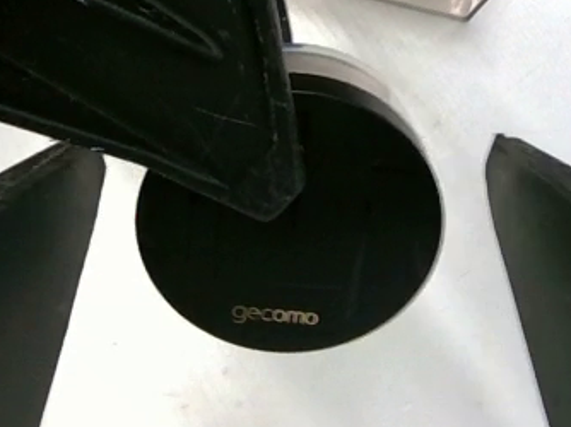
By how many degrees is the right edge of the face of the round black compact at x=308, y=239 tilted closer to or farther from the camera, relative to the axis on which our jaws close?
farther by 4 degrees
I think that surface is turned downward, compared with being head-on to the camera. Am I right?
yes
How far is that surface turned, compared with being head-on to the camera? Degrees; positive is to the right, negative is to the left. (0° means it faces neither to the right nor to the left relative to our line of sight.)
6
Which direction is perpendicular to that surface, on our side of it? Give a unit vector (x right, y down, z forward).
x=0.06, y=0.52, z=-0.85
